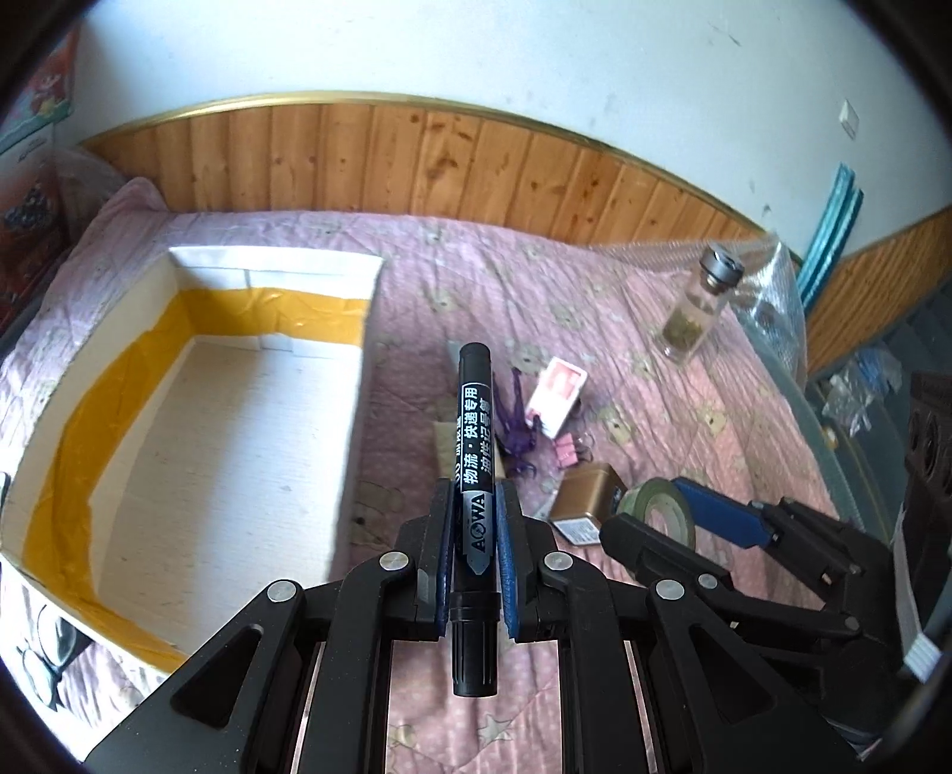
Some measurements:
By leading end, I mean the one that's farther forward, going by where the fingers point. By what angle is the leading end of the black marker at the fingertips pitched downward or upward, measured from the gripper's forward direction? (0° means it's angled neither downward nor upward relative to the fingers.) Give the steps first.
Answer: Ends: upper (474, 343); lower (474, 696)
Axis, lower to upper (right, down, forward): x=0.00, y=-0.80, z=0.60
Fingers: x=-0.02, y=-0.24, z=0.97
Result: 39° upward
